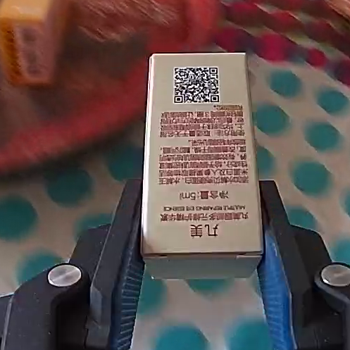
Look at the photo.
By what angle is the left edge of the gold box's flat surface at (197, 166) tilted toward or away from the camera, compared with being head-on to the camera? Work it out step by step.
Normal (right, down, forward): x=-0.06, y=-0.41, z=-0.91
Result: Away by 1°
